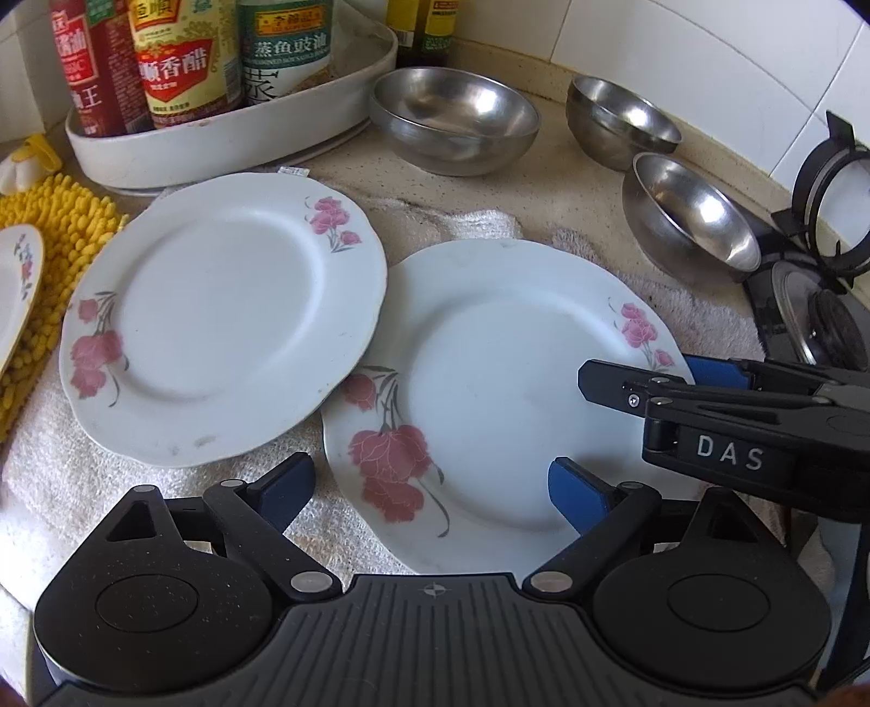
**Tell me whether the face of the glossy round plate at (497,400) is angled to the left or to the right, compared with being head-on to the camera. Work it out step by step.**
Normal (right, down, forward): [0.12, -0.49, -0.87]
Result: To the right.

